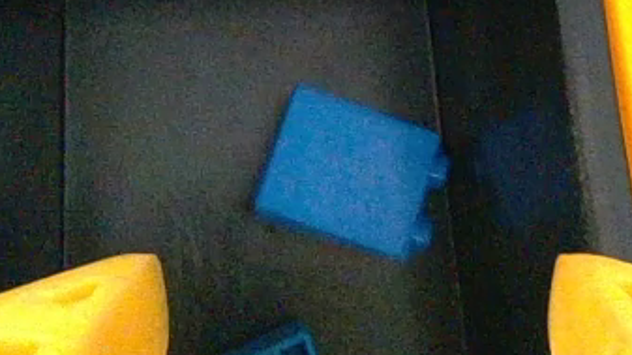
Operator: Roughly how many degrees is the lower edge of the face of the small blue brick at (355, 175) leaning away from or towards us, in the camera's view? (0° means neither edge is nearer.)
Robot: towards us by 5°
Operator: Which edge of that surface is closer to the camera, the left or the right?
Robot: the left edge
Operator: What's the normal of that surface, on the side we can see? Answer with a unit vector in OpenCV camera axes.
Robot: x=0.10, y=-0.08, z=-0.99
